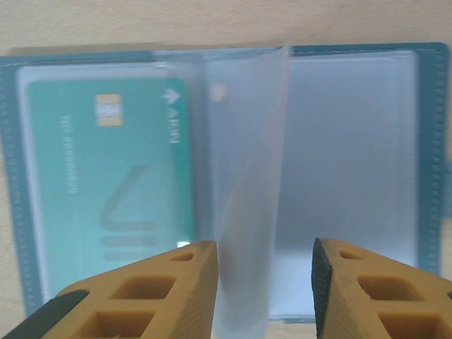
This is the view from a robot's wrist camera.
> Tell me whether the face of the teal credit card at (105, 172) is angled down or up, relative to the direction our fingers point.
Up
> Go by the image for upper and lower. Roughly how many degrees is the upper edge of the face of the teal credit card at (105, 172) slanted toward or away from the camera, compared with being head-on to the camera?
13 degrees toward
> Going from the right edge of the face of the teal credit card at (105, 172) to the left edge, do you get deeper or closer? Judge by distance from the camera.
Deeper
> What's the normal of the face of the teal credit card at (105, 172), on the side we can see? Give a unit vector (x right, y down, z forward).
(-0.15, 0.21, -0.97)
